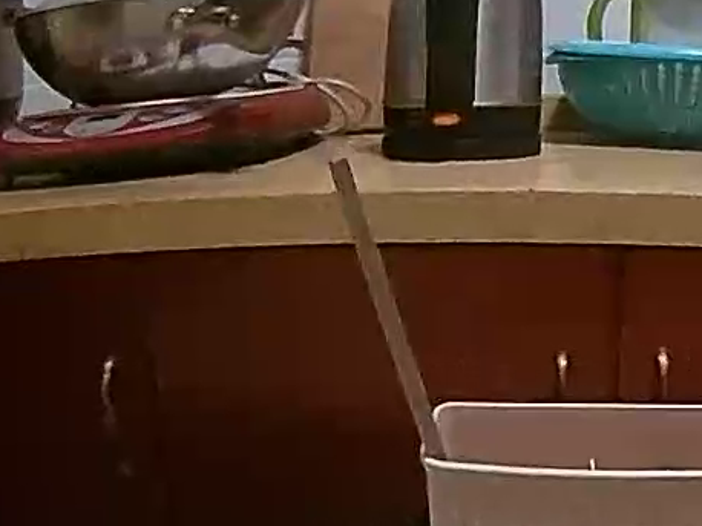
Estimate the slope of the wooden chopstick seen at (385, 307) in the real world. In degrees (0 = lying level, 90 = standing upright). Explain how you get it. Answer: Ends: lower (439, 458); upper (337, 155)
Axis, upper to lower (right, down, forward): x=0.32, y=0.91, z=0.26
Up: x=-0.04, y=-0.98, z=-0.20
Result: 73°
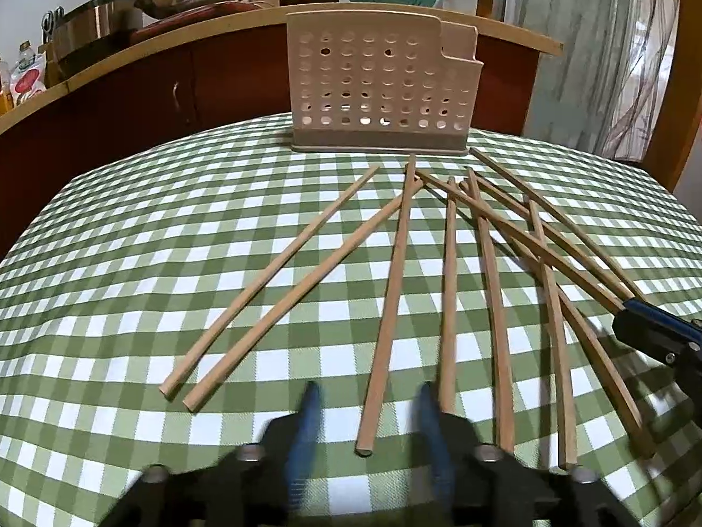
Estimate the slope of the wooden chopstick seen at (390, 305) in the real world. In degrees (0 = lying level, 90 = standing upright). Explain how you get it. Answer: Ends: upper (414, 154); lower (363, 456)
Axis, lower to upper (right, down, forward): x=0.20, y=-0.65, z=0.73
Up: x=0.00, y=-0.76, z=-0.65
Result: 1°
